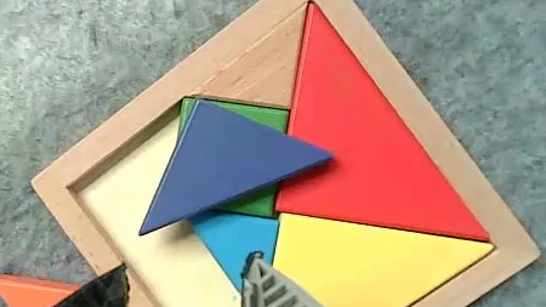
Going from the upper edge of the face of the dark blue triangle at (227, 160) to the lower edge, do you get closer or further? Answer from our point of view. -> Closer.
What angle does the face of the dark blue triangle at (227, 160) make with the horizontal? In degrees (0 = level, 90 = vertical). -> 9°.
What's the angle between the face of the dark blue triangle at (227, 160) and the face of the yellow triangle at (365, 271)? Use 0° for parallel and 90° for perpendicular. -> 9°.
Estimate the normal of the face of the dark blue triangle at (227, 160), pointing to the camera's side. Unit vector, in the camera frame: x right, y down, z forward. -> [0.06, -0.16, -0.98]
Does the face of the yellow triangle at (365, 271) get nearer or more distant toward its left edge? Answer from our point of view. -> Nearer.
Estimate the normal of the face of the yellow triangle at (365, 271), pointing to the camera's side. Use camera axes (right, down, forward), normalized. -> [0.10, -0.01, -0.99]
